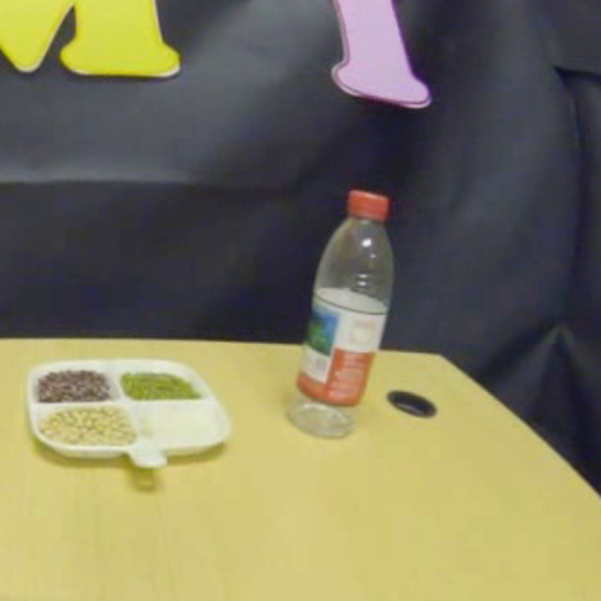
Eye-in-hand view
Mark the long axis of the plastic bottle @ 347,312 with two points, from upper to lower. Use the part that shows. 368,191 and 313,434
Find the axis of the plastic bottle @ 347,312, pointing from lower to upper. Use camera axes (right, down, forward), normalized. (0.21, -0.97, -0.14)
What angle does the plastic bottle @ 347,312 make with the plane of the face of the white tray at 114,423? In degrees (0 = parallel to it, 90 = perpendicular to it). 82°.
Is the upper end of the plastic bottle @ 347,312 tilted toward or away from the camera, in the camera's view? Toward the camera.
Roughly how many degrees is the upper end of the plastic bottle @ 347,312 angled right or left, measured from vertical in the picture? 13° right.
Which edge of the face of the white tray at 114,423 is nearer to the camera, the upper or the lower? The lower edge.
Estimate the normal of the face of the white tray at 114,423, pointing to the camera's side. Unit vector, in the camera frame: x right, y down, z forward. (0.17, -0.95, -0.27)
